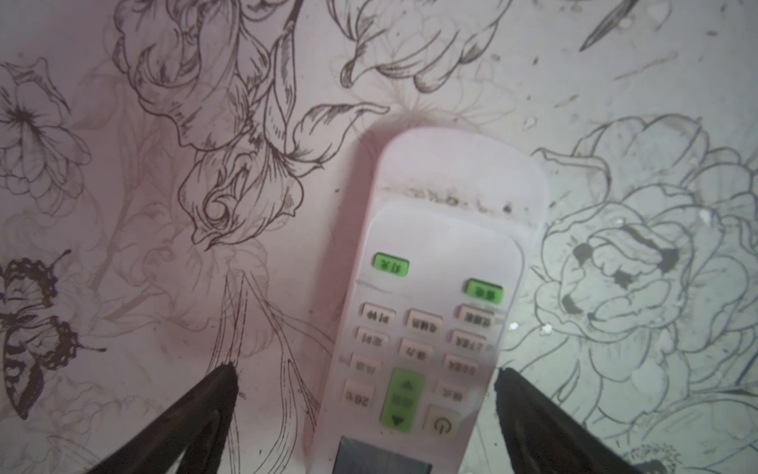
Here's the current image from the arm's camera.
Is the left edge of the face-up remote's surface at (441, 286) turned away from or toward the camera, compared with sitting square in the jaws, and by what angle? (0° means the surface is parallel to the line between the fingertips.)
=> Away from the camera by 6 deg
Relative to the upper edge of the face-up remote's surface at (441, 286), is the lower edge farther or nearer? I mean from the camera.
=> Farther
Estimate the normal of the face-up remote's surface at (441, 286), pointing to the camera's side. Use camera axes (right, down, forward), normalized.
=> x=-0.04, y=0.16, z=-0.99
